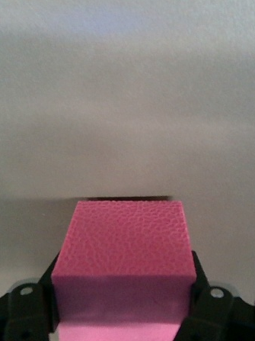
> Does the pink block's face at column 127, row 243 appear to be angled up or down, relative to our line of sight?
Up
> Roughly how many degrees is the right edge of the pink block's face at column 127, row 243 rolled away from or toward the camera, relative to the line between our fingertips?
Away from the camera by 3 deg
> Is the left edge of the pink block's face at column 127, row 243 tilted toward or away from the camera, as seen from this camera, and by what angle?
0 deg
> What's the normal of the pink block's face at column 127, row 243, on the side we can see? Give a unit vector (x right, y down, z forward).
[0.01, -0.88, -0.48]
